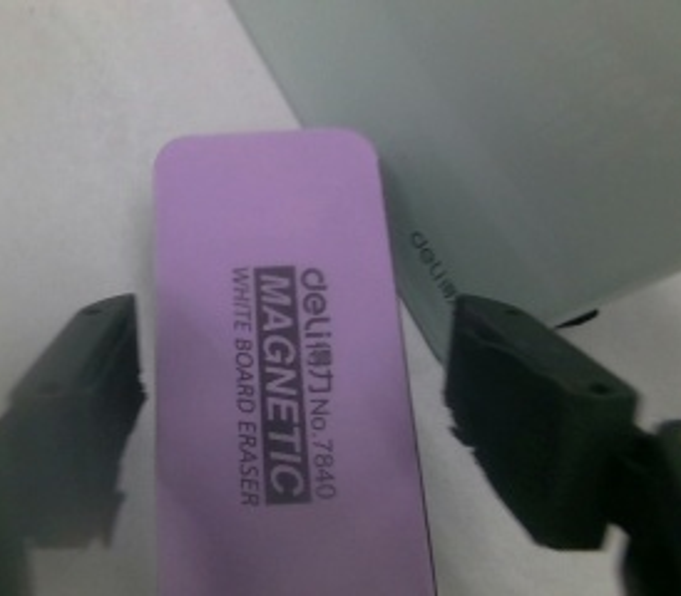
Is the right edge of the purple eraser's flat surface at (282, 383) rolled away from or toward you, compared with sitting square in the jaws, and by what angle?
toward by 1°

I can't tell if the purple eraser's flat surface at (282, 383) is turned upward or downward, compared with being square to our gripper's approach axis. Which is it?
up

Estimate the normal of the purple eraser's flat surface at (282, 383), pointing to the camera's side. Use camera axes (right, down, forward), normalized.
(0.15, -0.26, -0.95)

